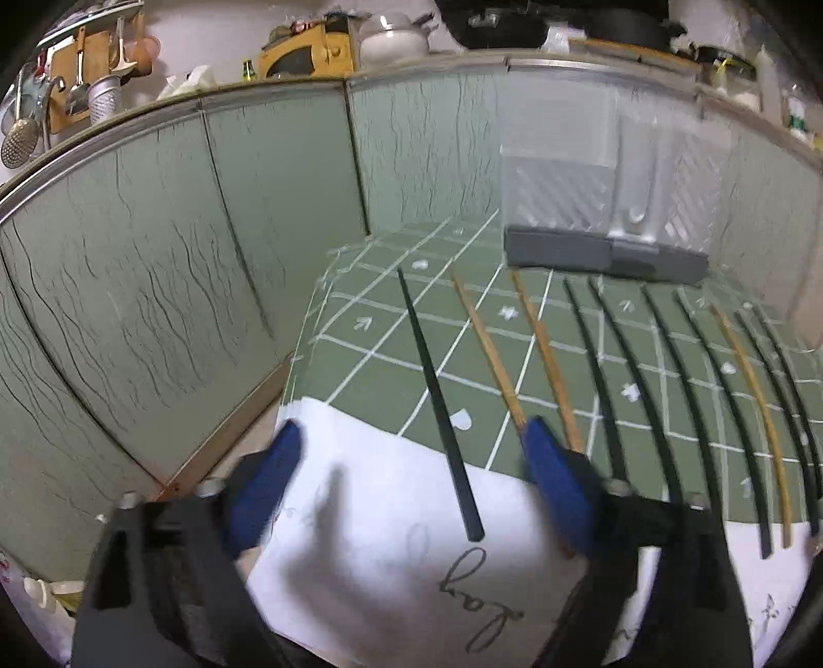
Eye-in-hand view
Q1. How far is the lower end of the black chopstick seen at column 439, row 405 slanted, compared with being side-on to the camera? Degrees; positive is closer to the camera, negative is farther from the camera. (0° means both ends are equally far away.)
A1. 48

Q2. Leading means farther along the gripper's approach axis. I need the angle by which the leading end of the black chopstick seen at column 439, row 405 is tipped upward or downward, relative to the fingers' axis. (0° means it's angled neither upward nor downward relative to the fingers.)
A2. 24° up.

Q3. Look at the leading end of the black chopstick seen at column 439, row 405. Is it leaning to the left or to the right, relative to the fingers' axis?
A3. Left.

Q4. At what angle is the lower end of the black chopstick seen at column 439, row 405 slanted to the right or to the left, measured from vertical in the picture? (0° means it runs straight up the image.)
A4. 16° right.

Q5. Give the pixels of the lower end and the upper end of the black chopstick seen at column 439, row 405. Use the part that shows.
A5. column 478, row 541 and column 398, row 267

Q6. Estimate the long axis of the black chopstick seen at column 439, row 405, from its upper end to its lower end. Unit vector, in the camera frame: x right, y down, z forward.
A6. [0.16, 0.61, -0.78]

